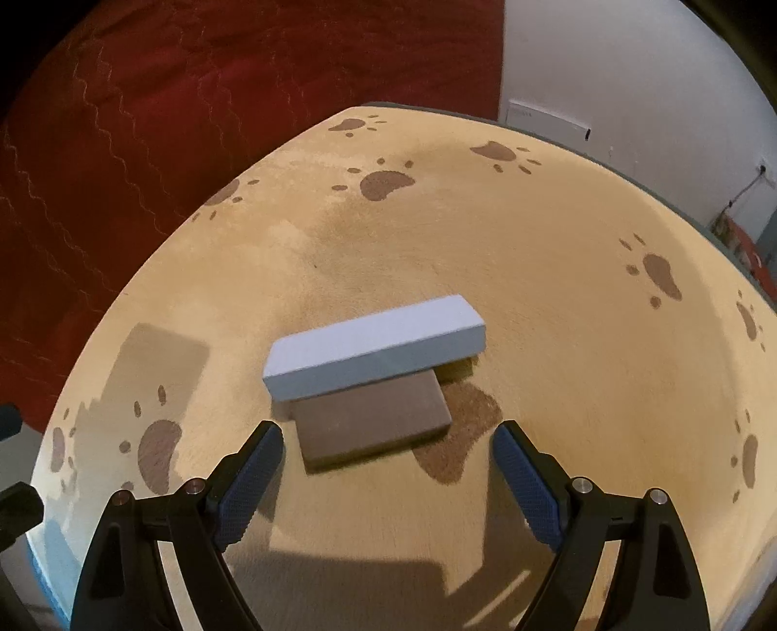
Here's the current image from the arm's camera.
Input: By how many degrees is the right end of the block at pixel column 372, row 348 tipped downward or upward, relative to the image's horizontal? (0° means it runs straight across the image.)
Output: Up by 15°
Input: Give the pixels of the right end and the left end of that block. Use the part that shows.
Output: column 483, row 319 and column 262, row 377
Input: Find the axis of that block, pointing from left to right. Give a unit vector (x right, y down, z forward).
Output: x=0.97, y=-0.25, z=0.04
